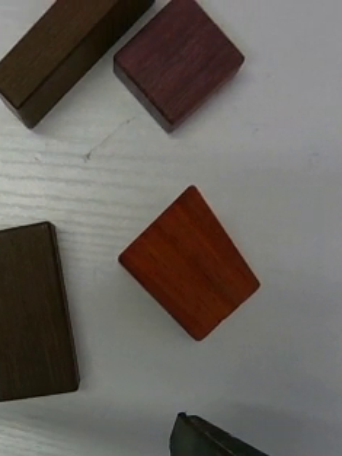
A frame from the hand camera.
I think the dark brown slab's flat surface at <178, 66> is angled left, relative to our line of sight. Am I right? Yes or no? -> No.
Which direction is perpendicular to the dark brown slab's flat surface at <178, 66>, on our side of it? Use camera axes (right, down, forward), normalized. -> x=0.14, y=-0.02, z=-0.99
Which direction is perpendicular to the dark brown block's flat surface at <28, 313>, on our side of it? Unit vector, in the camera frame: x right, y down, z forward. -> x=0.12, y=-0.04, z=-0.99
